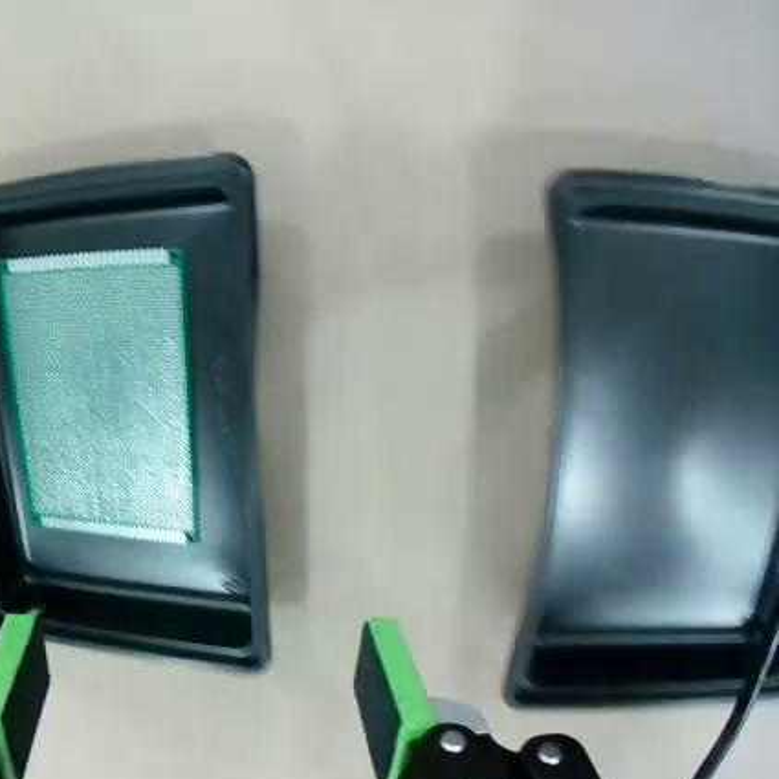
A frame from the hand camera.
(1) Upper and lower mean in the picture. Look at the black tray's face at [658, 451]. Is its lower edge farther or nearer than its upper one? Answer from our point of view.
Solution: Farther
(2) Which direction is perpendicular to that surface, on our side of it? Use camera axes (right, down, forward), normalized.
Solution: [-0.01, 0.26, -0.97]
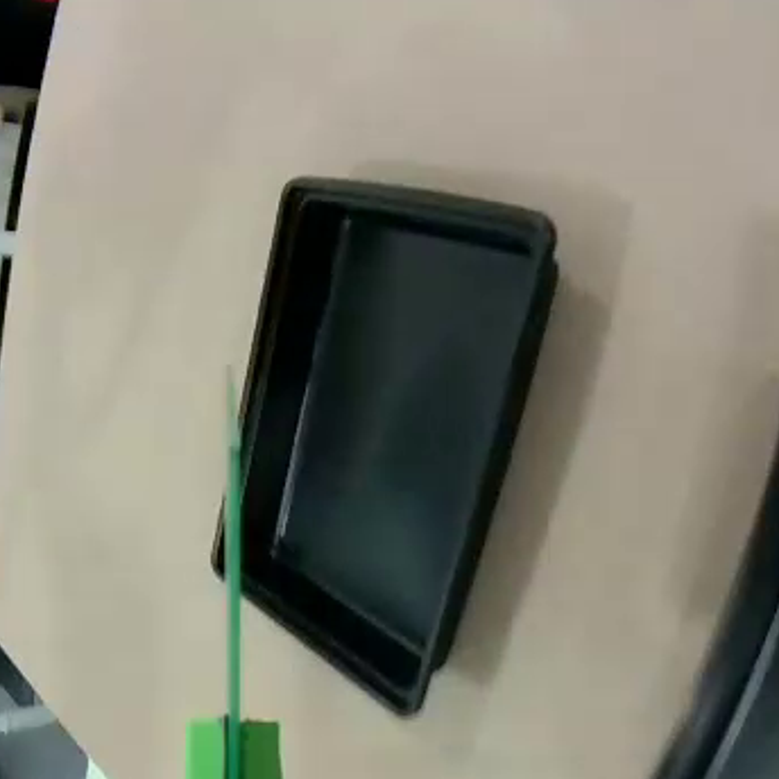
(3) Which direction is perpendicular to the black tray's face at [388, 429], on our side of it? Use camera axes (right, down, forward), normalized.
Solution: [-0.65, -0.05, -0.76]
